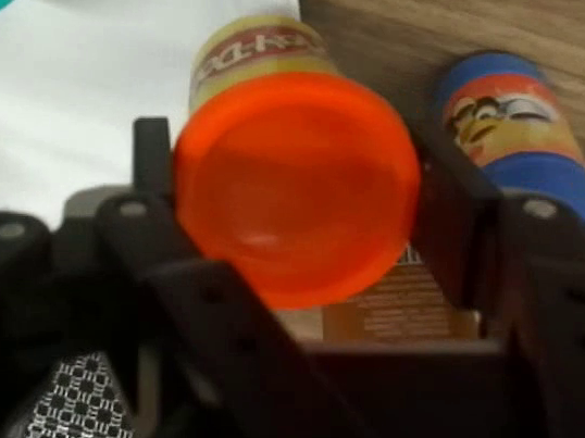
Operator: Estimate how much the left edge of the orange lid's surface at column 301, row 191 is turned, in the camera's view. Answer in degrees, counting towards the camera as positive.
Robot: 4
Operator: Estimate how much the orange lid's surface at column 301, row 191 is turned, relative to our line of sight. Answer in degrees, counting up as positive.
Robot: -27
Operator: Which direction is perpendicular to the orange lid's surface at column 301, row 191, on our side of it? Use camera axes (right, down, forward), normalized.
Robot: [0.05, 0.48, -0.88]
